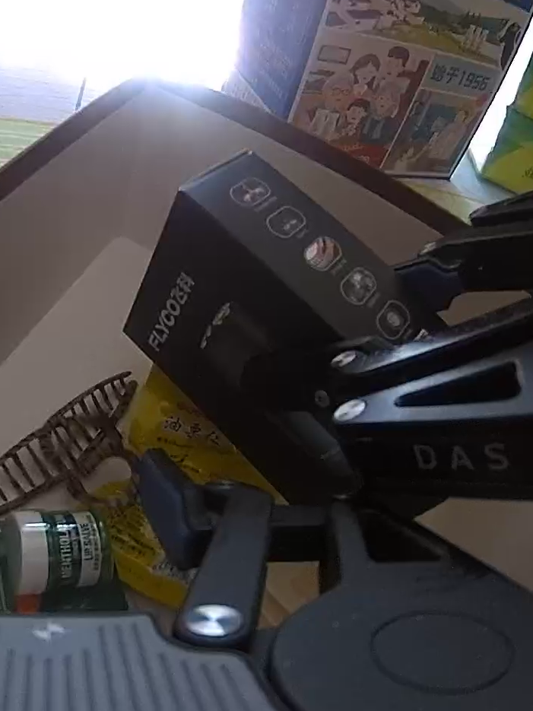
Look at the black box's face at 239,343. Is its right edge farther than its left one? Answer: no
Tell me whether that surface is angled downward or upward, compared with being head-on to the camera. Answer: down
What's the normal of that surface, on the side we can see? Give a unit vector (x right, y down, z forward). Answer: (-0.52, 0.47, -0.71)
